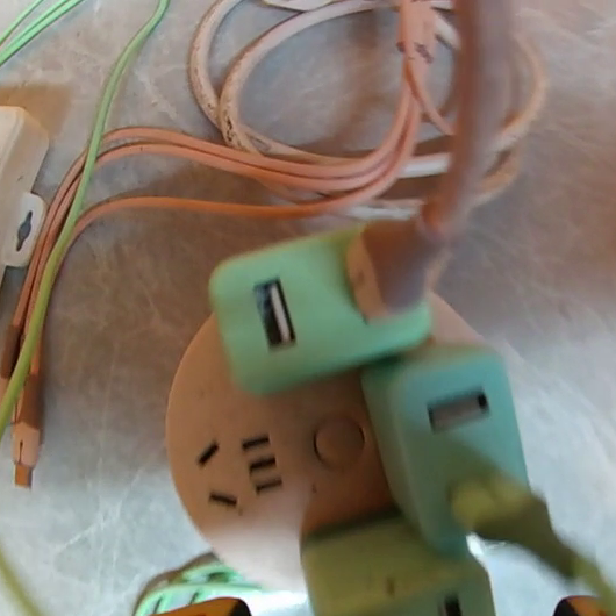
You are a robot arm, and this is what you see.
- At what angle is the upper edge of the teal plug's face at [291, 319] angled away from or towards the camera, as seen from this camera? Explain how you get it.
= Normal (right, down, forward): [0.01, -0.06, -1.00]
Result: away by 2 degrees
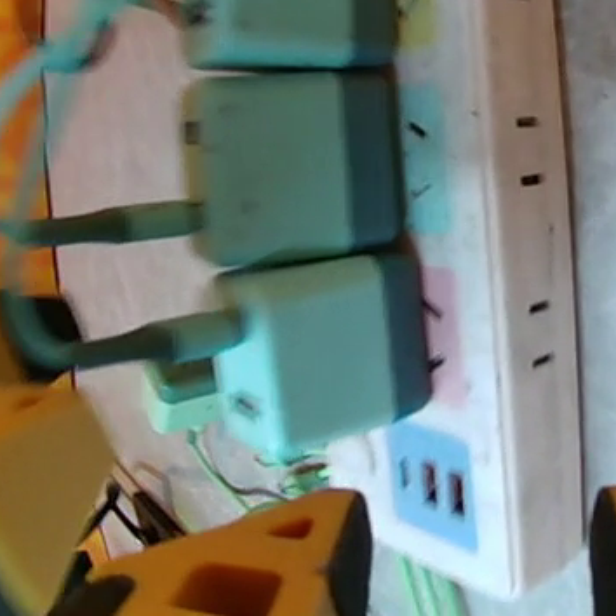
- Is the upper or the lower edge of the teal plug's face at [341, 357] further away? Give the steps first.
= Normal (right, down, forward): [0.47, 0.17, -0.86]
Result: lower
